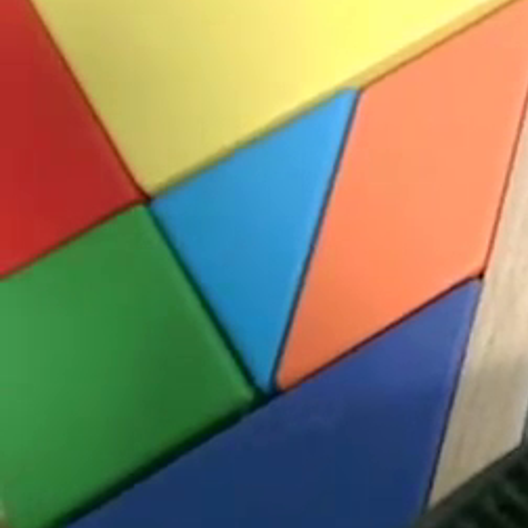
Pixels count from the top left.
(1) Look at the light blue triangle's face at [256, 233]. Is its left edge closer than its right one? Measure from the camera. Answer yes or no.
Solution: No.
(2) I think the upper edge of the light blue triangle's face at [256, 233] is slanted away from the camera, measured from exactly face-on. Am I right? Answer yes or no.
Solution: Yes.
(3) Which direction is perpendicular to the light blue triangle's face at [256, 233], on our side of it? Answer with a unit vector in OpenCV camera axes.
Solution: (-0.32, -0.25, -0.91)
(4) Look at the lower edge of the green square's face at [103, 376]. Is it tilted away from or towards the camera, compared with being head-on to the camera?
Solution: Towards.
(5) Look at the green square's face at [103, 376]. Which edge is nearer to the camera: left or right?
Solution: Right.
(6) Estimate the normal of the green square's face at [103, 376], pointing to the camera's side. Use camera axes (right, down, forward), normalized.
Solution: (-0.36, -0.23, -0.90)
